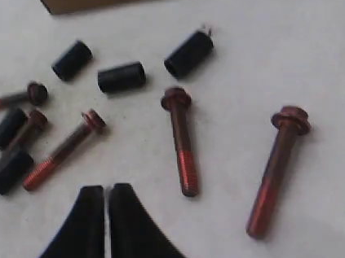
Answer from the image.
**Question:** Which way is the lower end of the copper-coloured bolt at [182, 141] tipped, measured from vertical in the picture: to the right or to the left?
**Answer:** Right

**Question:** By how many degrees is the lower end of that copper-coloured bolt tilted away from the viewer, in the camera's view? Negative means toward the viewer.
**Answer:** -34

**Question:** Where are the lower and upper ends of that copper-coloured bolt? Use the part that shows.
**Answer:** [190, 196] and [173, 87]

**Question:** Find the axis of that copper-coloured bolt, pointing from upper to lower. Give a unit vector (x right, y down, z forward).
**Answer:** (0.10, 0.81, -0.58)

